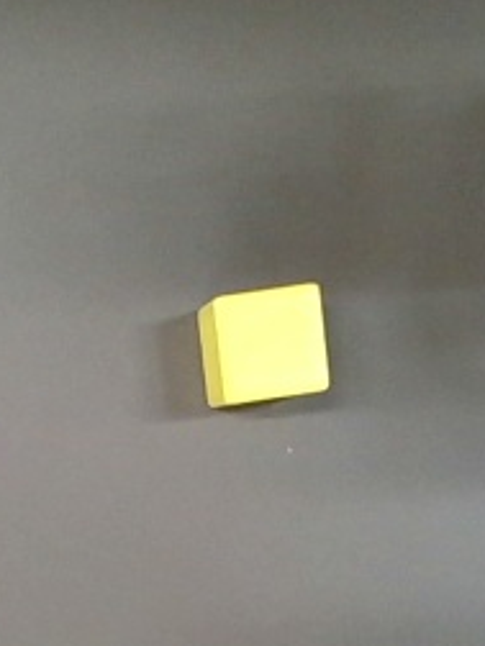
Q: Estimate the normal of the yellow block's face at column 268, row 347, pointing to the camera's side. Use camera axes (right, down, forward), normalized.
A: (0.22, -0.12, -0.97)
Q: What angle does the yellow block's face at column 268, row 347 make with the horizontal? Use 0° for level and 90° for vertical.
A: 1 degree.
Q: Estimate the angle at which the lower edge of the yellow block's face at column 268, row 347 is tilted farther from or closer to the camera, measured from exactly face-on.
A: 6 degrees closer.
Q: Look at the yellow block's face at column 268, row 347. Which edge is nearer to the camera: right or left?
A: Left.
